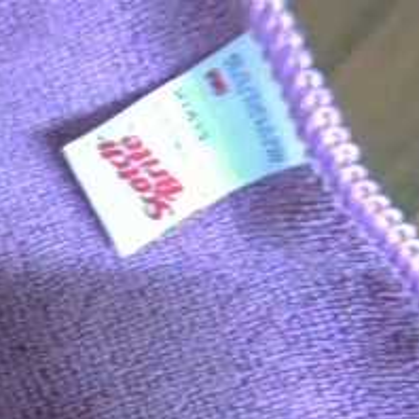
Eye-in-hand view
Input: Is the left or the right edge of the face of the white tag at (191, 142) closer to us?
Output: the left edge
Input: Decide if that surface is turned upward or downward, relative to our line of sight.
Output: upward
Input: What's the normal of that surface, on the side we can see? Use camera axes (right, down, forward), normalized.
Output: [0.33, -0.24, -0.91]
